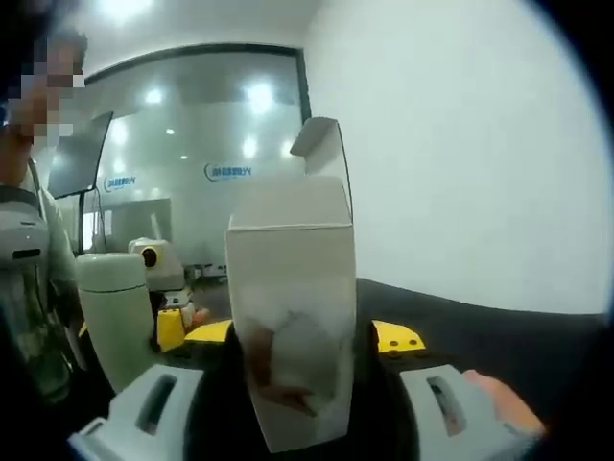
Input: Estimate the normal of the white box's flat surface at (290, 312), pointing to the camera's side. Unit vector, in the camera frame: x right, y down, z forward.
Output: x=0.06, y=-0.07, z=-1.00
